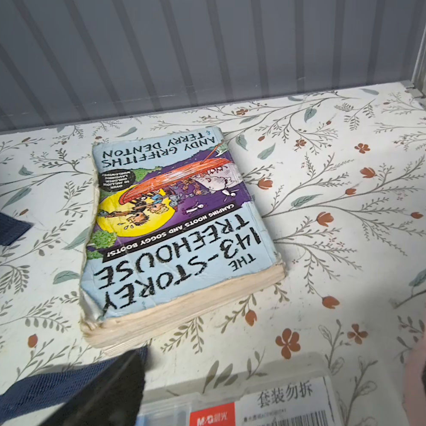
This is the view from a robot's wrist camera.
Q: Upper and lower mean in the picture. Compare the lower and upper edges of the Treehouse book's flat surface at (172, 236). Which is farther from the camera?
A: upper
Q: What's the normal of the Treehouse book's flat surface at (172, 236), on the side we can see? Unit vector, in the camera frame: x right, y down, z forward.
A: [-0.11, -0.72, -0.69]
